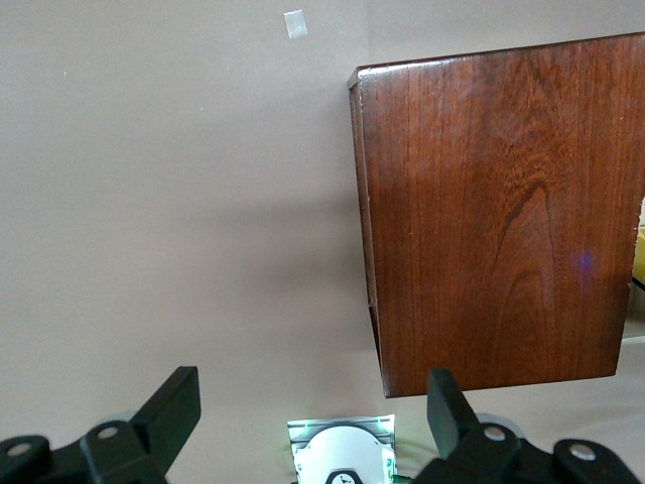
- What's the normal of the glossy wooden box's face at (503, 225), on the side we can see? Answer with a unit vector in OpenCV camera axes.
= x=-0.01, y=0.33, z=-0.95
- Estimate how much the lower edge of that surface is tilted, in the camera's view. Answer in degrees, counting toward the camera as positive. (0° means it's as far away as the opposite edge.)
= -18
